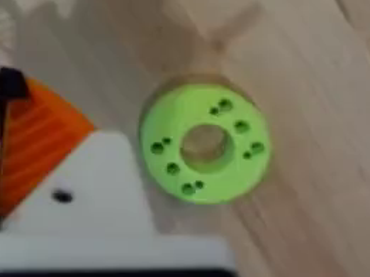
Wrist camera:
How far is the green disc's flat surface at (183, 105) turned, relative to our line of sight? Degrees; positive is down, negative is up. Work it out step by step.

Normal (right, down, forward): (0.16, 0.32, -0.93)
Result: 16

